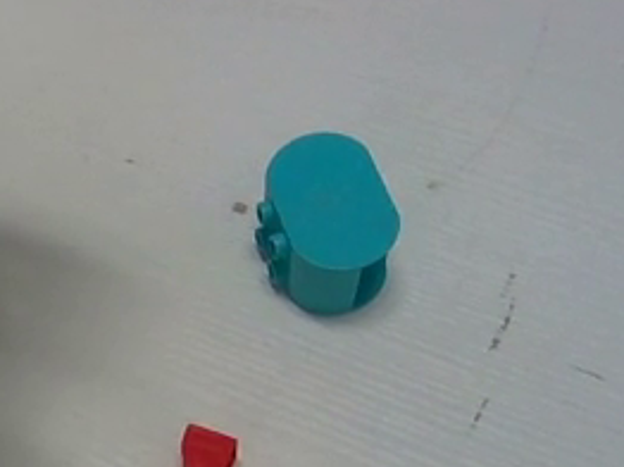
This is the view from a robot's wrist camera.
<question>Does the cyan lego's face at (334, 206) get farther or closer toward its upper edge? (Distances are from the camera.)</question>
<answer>farther</answer>
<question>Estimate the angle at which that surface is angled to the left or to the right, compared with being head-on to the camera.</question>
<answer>right by 5 deg</answer>
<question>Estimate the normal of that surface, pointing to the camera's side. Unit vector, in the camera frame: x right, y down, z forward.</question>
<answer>[0.05, -0.56, -0.82]</answer>
